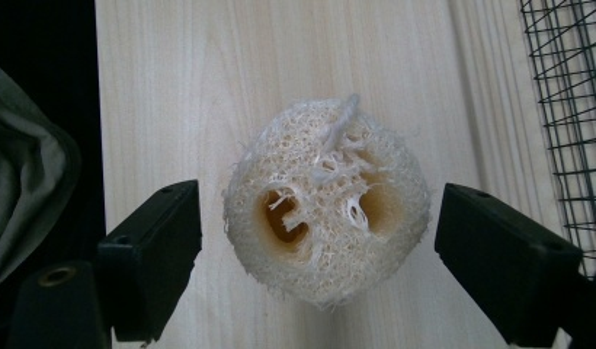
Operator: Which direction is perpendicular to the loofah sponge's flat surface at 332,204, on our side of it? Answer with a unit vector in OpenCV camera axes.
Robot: x=0.00, y=0.08, z=-1.00
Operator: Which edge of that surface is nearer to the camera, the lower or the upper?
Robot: Upper.
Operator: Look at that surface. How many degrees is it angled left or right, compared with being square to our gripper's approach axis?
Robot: Left by 3°.
